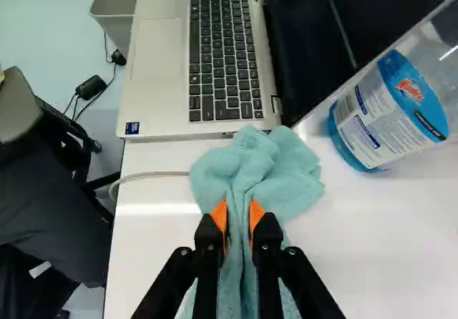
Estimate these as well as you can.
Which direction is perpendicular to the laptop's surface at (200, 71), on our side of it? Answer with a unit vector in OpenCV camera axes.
(-0.01, -0.36, -0.93)
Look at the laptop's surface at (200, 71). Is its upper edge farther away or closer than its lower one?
Farther away
